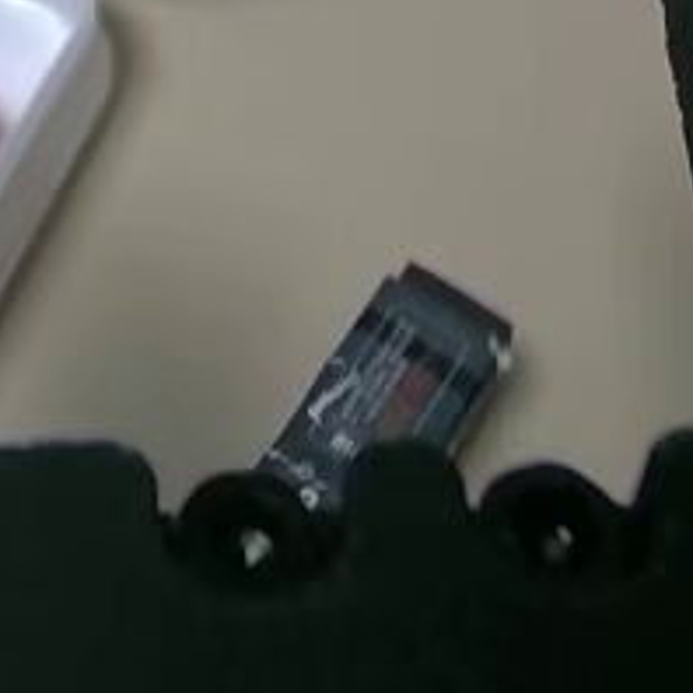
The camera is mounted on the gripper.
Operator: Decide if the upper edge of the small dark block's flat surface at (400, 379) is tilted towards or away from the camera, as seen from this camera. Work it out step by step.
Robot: Normal (right, down, forward): [0.13, -0.34, -0.93]
Result: Away.
